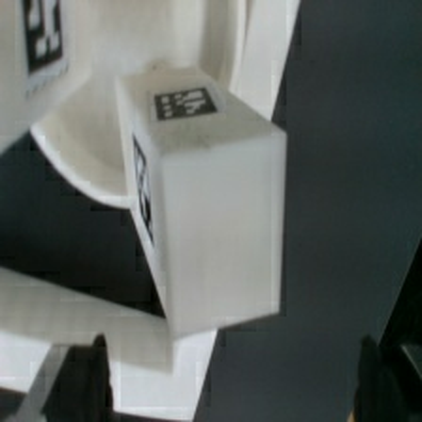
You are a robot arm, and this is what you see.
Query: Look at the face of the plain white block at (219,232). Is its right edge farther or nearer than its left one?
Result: farther
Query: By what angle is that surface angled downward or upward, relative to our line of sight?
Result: downward by 28 degrees
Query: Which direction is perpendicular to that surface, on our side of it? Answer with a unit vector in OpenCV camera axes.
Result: x=0.19, y=0.42, z=-0.89
